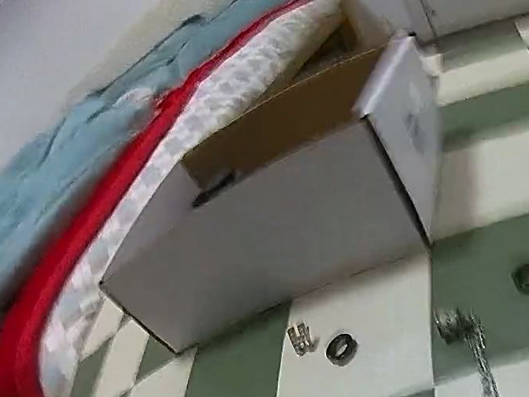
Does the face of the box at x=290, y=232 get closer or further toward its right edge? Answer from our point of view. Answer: closer
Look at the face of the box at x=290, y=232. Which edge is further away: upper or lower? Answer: the lower edge
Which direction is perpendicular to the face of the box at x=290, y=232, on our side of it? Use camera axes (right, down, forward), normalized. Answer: x=-0.26, y=0.56, z=-0.79
